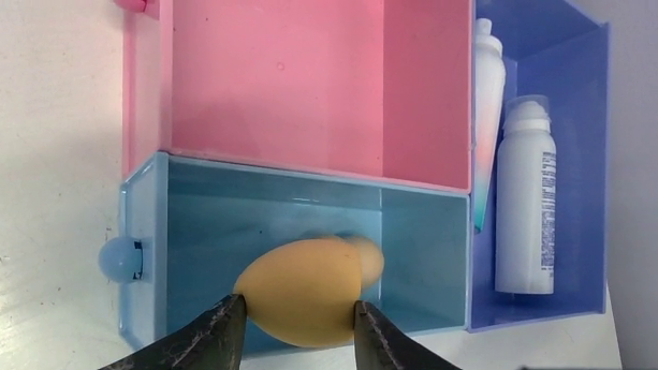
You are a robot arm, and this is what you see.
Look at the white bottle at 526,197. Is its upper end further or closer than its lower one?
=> further
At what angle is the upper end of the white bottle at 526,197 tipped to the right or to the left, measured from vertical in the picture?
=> right by 1°
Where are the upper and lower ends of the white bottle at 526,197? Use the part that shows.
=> 527,96 and 524,293
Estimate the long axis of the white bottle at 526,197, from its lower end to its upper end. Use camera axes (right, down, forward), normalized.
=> (0.03, -0.98, 0.20)
